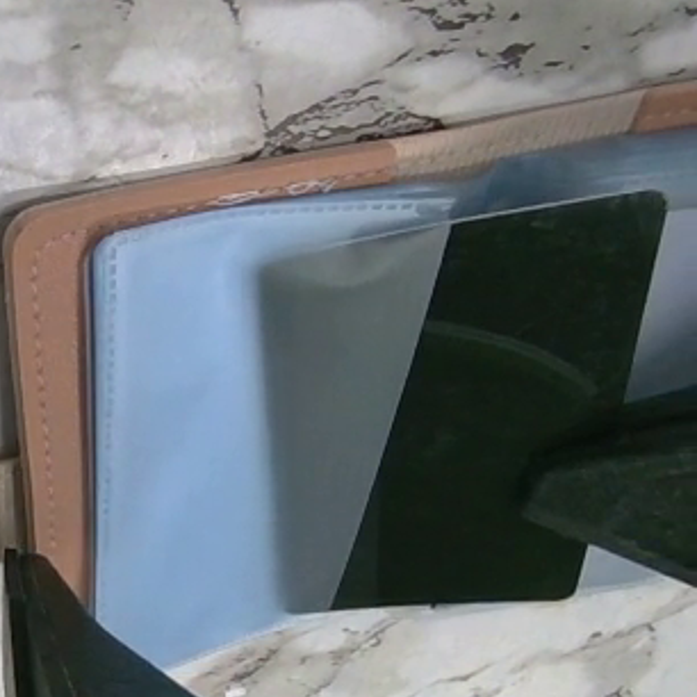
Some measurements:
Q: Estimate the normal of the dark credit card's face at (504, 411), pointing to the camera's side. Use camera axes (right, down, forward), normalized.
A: (0.32, 0.53, -0.78)
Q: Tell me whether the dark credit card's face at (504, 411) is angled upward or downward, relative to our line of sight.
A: down
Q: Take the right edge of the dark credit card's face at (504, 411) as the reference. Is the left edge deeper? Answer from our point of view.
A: nope
